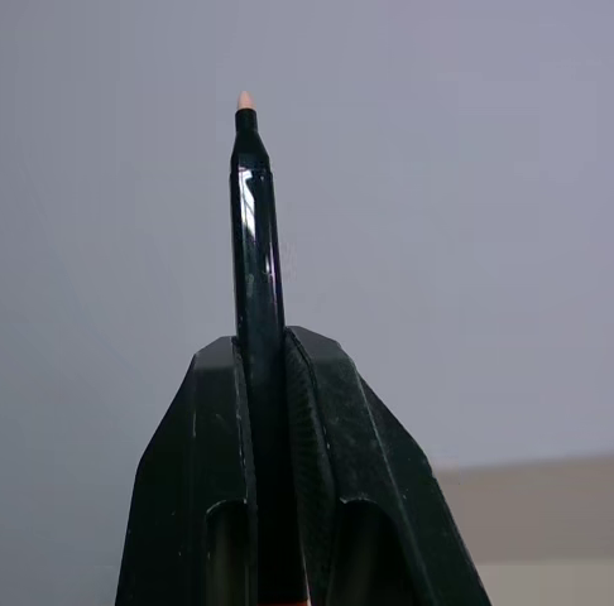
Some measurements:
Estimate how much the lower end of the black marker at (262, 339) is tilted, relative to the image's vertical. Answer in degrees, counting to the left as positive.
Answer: -5
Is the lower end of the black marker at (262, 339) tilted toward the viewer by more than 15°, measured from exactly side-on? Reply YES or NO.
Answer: YES
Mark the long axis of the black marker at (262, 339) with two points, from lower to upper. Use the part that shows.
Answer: (285, 604) and (241, 93)
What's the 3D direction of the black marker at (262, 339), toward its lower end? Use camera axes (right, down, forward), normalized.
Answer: (0.12, 0.91, -0.40)
